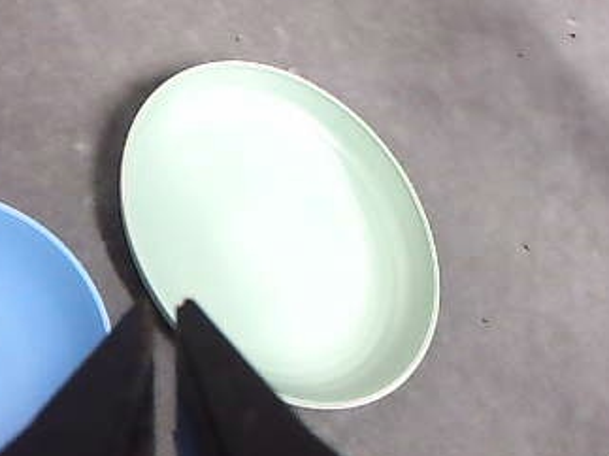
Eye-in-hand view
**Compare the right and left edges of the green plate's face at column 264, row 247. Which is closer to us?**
the left edge

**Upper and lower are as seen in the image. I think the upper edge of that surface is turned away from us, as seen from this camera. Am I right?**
yes

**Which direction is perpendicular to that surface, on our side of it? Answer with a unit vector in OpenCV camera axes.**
(0.57, -0.40, -0.72)

